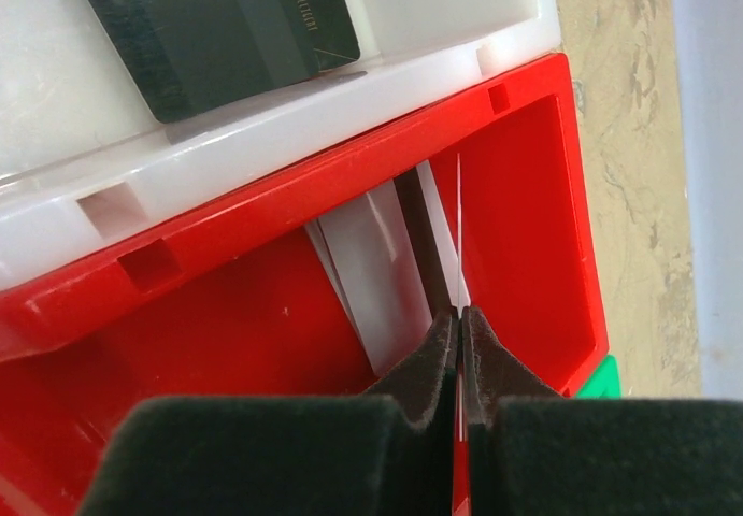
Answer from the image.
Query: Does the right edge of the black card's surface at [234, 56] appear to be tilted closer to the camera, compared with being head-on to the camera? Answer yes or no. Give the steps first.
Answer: Normal (right, down, forward): (0.54, 0.15, -0.82)
Result: No.
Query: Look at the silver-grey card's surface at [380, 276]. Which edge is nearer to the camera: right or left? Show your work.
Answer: Normal (right, down, forward): (0.55, 0.18, -0.82)
Result: Left.
